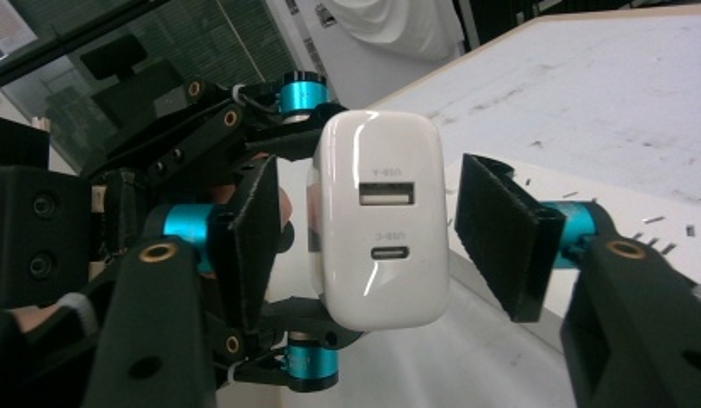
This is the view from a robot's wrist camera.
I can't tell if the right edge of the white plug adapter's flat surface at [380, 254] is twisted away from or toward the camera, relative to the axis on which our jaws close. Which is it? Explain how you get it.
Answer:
Normal (right, down, forward): x=0.23, y=-0.02, z=-0.97
Line between the fingertips: x=1.00, y=0.01, z=0.04
Result: Away
